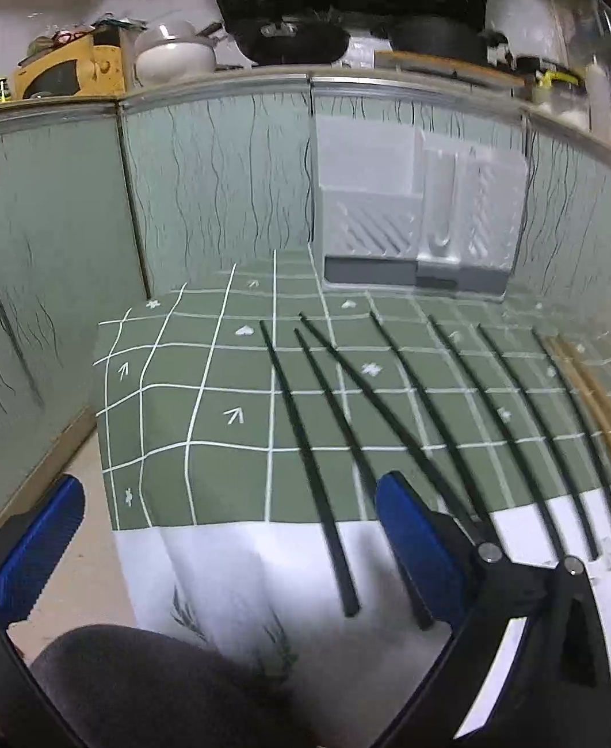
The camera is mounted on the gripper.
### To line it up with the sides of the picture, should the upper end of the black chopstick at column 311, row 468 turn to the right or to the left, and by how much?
turn it to the right by 18°

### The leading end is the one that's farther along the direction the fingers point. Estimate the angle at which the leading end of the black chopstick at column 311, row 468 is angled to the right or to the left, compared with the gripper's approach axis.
to the left by 6°

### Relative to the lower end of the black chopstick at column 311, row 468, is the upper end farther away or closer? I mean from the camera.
farther away

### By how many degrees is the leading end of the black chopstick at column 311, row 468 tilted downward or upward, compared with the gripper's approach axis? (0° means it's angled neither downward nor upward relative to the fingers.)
upward by 23°

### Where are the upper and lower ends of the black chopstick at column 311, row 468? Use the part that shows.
column 260, row 320 and column 354, row 616

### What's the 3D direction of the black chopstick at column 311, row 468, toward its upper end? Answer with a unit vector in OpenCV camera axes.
[-0.27, -0.61, 0.75]

